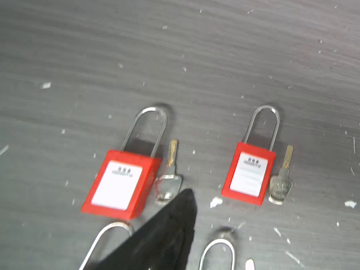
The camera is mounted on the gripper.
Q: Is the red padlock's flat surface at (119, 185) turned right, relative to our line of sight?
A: no
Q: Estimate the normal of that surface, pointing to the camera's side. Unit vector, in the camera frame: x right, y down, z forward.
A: (-0.27, -0.11, -0.96)
